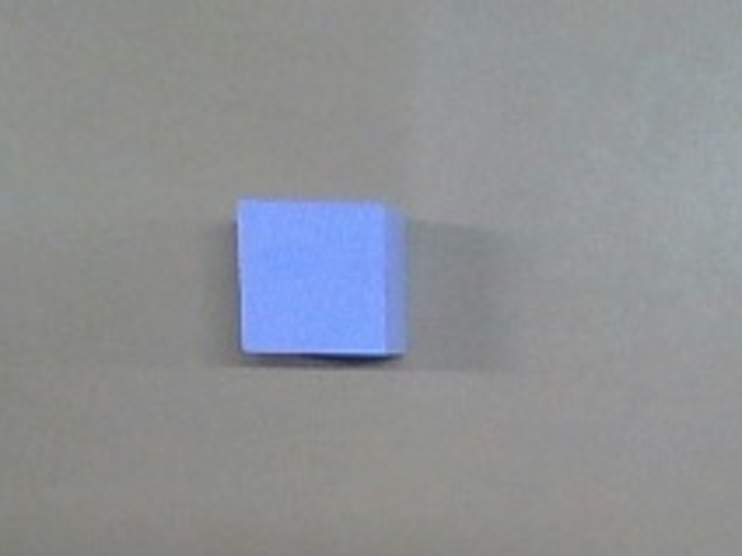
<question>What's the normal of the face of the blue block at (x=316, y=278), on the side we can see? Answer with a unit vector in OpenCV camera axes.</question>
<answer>(-0.17, -0.02, -0.99)</answer>
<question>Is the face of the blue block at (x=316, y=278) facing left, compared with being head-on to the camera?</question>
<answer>yes</answer>
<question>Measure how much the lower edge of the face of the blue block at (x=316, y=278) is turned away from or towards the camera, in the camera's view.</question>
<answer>towards by 1°</answer>
